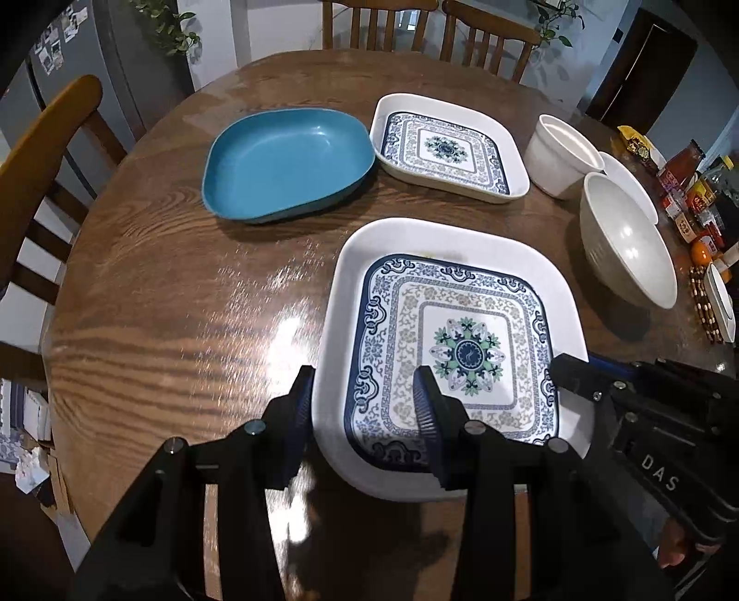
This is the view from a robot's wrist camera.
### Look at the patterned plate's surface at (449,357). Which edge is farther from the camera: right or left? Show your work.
Normal (right, down, forward): x=0.10, y=-0.50, z=-0.86
Result: Right

